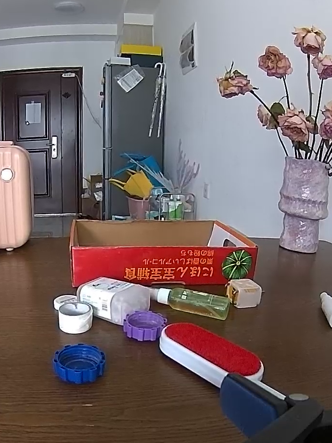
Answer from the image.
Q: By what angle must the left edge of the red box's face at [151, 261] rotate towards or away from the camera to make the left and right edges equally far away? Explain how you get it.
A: Normal (right, down, forward): [0.22, 0.27, -0.94]
Result: Turn it 11 degrees away from the camera
